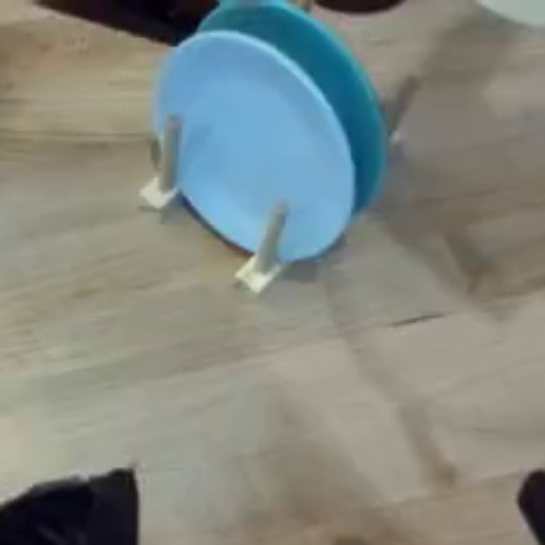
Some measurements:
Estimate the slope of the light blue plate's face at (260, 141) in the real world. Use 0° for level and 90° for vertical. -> 79 degrees.
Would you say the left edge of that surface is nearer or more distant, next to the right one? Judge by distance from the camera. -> More distant.
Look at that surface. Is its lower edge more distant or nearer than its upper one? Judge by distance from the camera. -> More distant.
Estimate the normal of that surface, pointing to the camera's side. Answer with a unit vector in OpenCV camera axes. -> x=-0.58, y=0.55, z=-0.61
